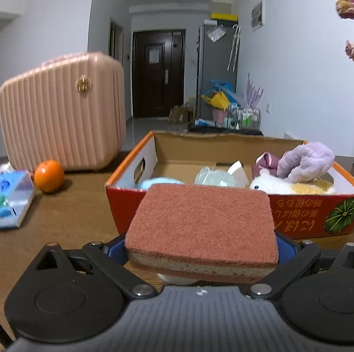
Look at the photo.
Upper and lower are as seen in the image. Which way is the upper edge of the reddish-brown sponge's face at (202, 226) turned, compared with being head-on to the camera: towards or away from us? Away from us.
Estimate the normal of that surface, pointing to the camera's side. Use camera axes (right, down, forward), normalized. [-0.04, -0.81, -0.58]
